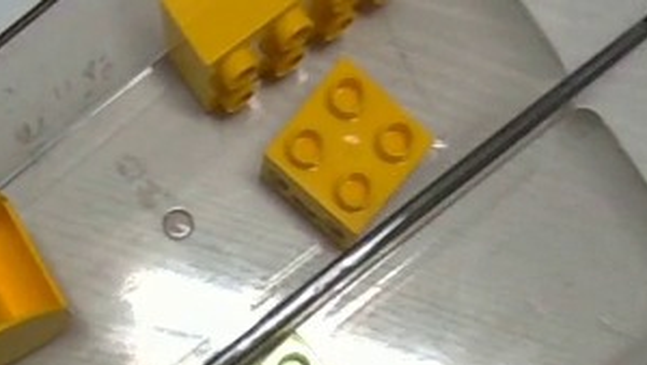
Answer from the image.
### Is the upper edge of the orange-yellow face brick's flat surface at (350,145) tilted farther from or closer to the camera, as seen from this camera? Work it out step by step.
Normal (right, down, forward): x=0.18, y=-0.21, z=-0.96
Result: Farther.

